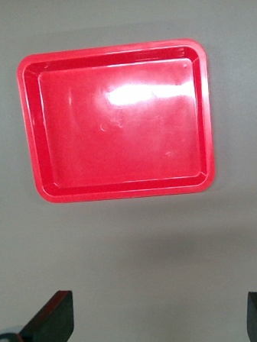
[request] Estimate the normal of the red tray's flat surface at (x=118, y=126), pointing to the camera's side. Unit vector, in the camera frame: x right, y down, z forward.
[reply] (-0.20, 0.12, -0.97)
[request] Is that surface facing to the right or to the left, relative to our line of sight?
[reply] left
